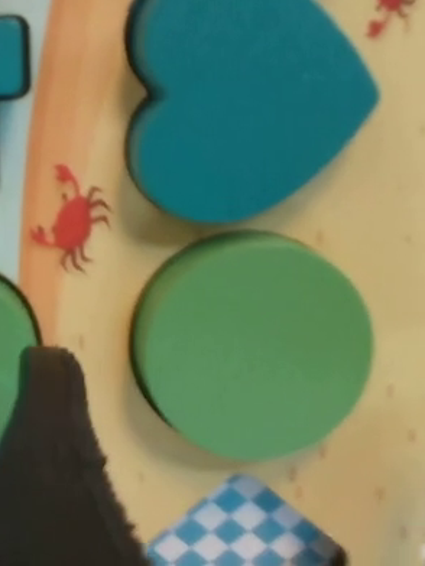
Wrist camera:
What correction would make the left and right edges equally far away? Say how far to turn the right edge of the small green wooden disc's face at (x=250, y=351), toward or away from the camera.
Turn it 17° toward the camera
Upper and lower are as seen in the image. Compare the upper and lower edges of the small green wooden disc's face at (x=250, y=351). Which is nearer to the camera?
Upper
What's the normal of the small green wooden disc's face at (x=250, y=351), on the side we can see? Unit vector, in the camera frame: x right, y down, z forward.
(0.24, 0.25, -0.94)
